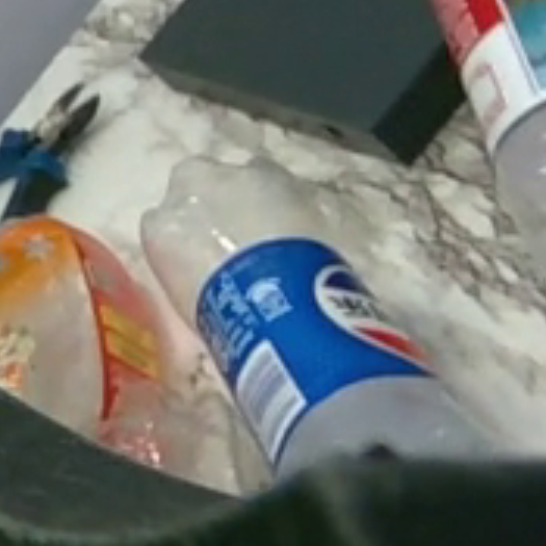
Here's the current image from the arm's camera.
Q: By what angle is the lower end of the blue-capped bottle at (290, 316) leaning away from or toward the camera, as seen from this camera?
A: 44 degrees toward the camera
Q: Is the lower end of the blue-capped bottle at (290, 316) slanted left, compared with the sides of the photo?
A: no
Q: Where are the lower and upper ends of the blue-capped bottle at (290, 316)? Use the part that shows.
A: (401, 492) and (190, 157)
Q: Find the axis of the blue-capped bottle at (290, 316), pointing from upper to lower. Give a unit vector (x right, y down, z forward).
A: [0.34, 0.61, -0.71]
